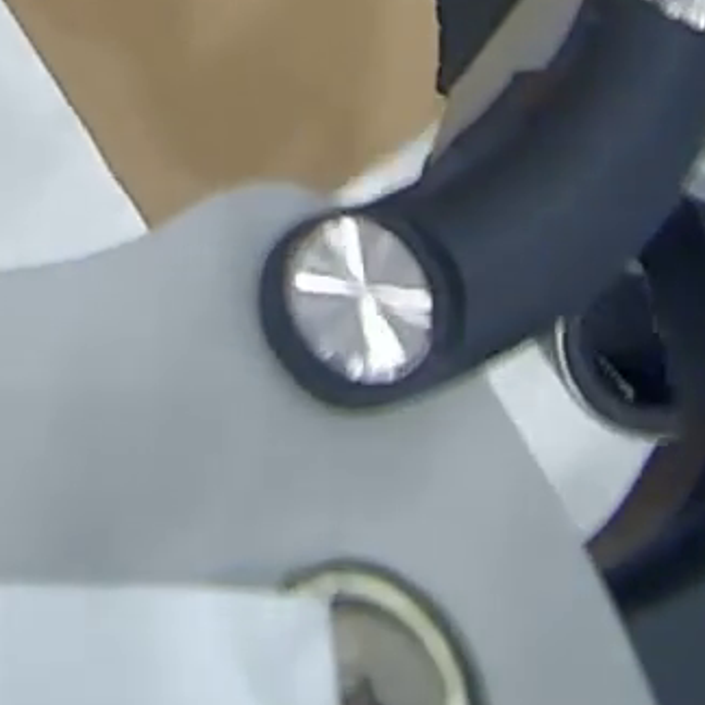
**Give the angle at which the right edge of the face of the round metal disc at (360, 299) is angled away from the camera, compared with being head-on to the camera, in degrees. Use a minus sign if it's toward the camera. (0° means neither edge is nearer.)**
20

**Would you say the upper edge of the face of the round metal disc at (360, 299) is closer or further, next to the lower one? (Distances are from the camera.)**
further

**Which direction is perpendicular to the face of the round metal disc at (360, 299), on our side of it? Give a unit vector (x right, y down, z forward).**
x=0.33, y=-0.22, z=-0.92

